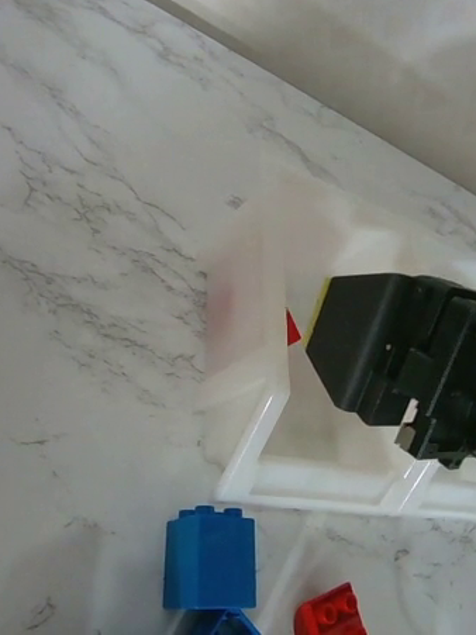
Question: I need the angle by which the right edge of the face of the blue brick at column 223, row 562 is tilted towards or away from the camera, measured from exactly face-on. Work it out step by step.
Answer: Normal (right, down, forward): (0.55, -0.38, -0.74)
Result: 32 degrees away from the camera

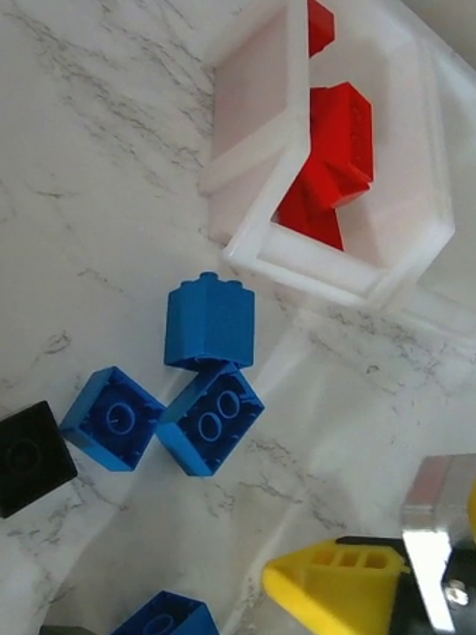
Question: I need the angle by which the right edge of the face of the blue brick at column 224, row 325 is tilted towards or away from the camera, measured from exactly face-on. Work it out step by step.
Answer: Normal (right, down, forward): (0.65, -0.22, -0.73)
Result: 40 degrees away from the camera

